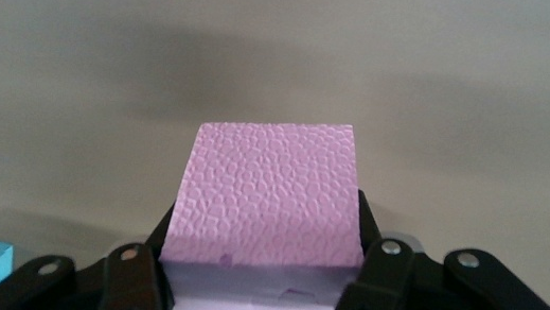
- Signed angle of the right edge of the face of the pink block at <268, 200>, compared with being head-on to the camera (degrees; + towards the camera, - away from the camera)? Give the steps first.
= Normal (right, down, forward): (-0.07, -0.72, -0.69)
Result: 6
